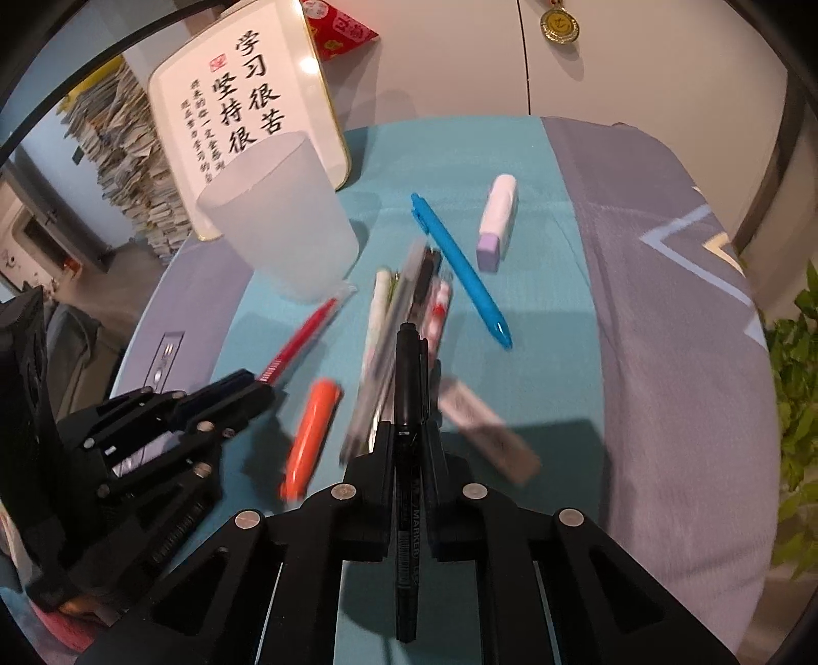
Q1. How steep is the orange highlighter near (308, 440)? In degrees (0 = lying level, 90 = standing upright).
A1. 1 deg

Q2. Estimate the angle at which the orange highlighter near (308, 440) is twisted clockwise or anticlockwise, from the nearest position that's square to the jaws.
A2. clockwise by 19 deg

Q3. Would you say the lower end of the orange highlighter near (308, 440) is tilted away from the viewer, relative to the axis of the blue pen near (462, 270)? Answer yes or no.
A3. yes

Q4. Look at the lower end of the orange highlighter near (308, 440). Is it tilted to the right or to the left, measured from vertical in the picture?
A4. left

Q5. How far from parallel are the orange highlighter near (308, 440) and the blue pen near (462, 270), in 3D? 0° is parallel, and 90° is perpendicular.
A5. 36 deg

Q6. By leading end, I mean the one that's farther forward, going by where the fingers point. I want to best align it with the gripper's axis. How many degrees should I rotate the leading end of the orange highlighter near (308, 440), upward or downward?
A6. turn it down by 53 deg

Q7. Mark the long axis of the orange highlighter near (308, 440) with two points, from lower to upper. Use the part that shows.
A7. (290, 502) and (329, 379)

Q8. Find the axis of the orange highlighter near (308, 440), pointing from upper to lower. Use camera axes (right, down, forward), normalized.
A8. x=-0.26, y=0.88, z=-0.41

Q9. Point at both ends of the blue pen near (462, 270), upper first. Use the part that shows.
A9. (410, 195) and (510, 348)

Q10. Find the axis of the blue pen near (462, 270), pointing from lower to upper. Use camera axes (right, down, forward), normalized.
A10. x=-0.34, y=-0.78, z=0.53

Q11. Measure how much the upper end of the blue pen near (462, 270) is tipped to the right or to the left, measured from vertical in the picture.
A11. left by 33 deg

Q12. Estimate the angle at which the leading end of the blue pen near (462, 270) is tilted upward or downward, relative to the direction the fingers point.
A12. up by 44 deg

